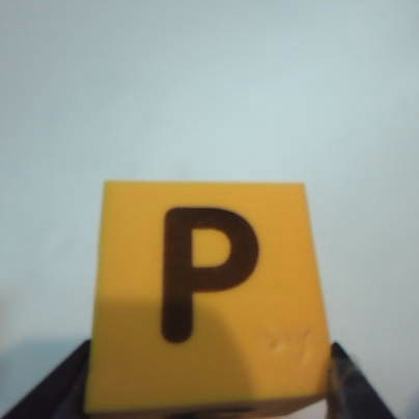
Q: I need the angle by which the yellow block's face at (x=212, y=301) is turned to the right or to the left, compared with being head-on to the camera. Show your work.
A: Normal (right, down, forward): (0.09, -0.35, -0.93)
Result: 5 deg right.
